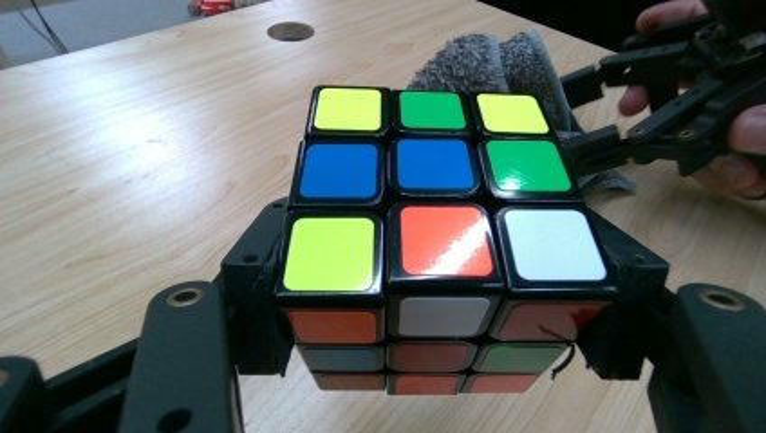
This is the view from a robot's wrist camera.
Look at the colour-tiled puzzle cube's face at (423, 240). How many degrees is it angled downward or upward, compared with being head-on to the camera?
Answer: 31° up
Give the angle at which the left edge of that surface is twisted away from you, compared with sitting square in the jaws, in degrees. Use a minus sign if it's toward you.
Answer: -1
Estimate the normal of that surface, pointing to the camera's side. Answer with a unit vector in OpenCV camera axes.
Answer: [0.01, -0.57, -0.82]
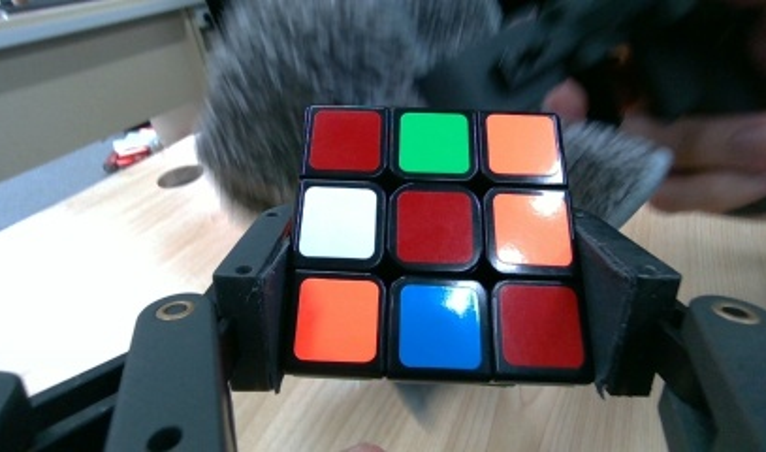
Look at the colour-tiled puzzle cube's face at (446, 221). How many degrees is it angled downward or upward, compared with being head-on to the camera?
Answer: 17° up
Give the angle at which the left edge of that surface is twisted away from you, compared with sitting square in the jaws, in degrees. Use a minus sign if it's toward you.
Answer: 3
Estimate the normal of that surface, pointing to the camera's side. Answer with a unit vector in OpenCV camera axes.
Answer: [-0.05, -0.27, -0.96]
